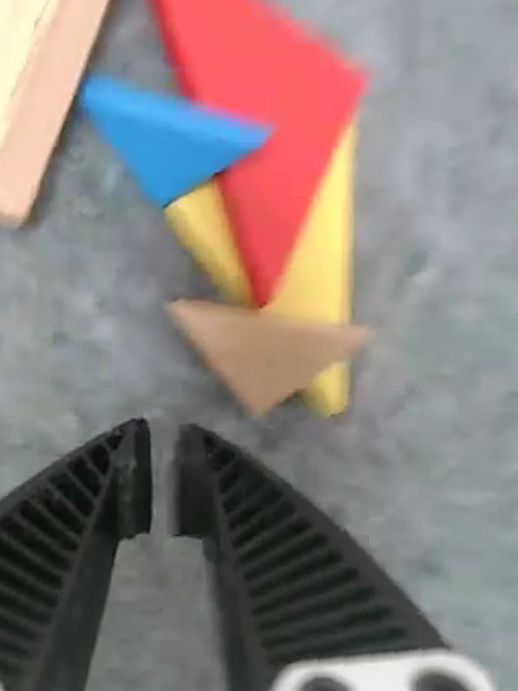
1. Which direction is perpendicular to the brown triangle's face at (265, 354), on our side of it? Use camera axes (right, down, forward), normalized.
(0.02, 0.31, -0.95)
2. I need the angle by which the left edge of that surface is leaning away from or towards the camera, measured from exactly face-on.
2 deg towards the camera
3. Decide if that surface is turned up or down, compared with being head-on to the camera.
down
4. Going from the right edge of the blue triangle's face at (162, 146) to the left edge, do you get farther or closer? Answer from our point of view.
farther
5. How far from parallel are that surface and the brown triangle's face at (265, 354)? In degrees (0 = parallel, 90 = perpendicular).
33 deg
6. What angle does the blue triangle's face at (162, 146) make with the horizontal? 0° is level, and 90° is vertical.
68 deg
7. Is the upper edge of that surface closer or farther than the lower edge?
closer
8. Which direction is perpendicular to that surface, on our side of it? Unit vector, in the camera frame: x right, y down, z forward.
(-0.37, 0.64, -0.68)
